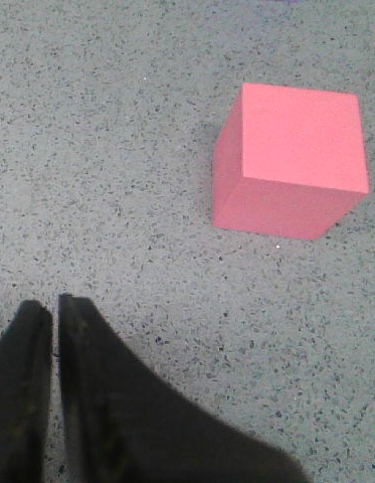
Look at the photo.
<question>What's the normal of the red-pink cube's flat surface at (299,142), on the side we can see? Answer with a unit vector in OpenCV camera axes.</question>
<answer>(0.20, -0.38, -0.90)</answer>
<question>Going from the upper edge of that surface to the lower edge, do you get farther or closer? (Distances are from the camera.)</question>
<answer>closer</answer>
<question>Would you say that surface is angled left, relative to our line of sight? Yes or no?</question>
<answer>no</answer>
